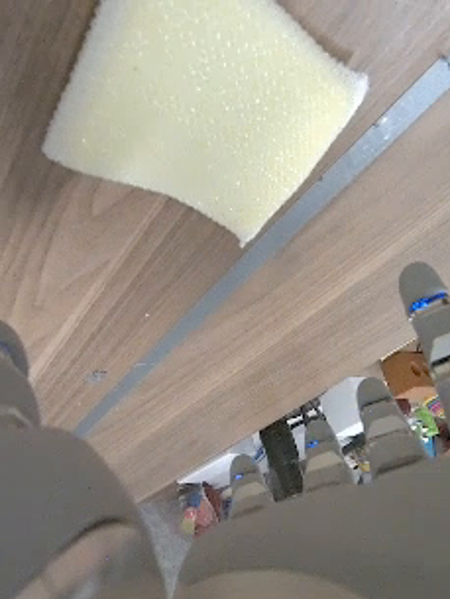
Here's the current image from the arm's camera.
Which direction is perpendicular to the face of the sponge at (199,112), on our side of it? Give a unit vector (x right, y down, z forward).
(0.33, 0.76, -0.56)
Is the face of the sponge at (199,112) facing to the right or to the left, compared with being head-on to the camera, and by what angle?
21 degrees to the right.
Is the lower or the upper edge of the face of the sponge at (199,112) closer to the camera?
The upper edge.
